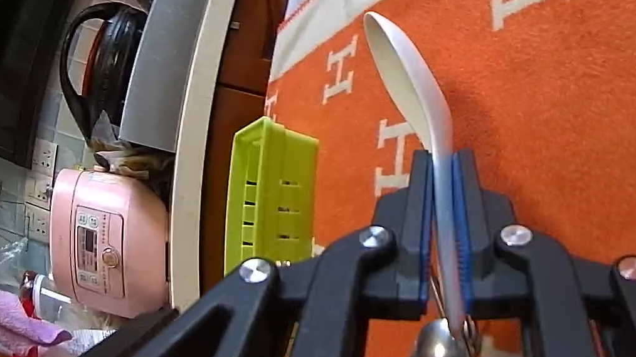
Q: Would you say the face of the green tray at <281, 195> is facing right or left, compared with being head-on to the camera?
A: right
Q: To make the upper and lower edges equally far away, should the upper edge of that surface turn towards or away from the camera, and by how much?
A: turn it 2 deg away from the camera
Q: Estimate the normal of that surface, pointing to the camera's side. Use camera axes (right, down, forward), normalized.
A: (0.53, -0.01, -0.85)
